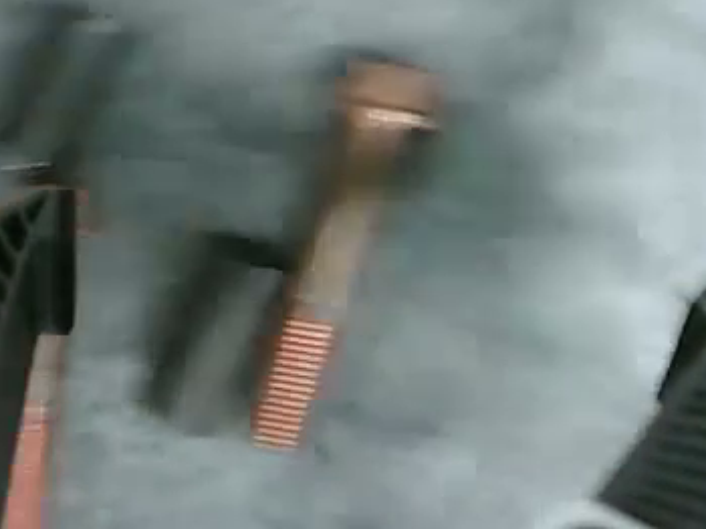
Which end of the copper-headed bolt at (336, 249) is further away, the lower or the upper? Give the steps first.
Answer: Ends: upper (397, 62); lower (271, 449)
Axis, lower to upper (right, down, forward): [0.32, -0.92, -0.23]
Result: Lower.
